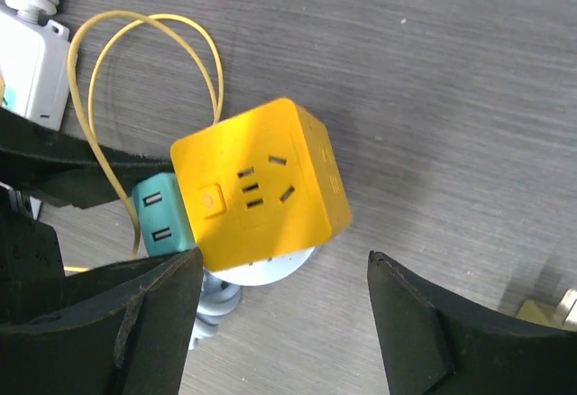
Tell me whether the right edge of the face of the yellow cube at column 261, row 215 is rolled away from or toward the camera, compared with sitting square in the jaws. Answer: Toward.
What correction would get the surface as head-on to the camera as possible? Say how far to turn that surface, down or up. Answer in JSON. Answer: {"turn": "up", "degrees": 4}
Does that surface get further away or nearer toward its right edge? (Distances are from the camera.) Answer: Nearer.
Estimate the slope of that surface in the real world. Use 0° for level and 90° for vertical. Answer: 7 deg.
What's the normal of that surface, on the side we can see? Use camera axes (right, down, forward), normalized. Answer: (-0.29, 0.02, -0.96)
